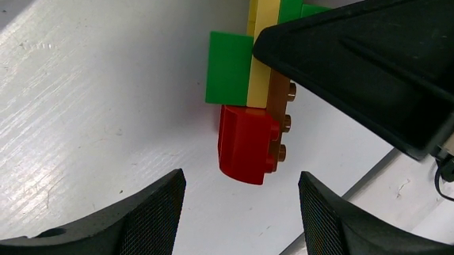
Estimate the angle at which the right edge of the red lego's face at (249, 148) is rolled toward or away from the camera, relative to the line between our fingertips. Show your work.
Normal (right, down, forward): (-0.06, 0.26, -0.96)
Line between the fingertips: (1.00, 0.01, -0.09)
Result: 2° away.
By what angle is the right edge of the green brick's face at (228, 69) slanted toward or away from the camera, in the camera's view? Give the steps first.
Normal (right, down, forward): (0.07, 0.26, -0.96)
Result: 5° away.
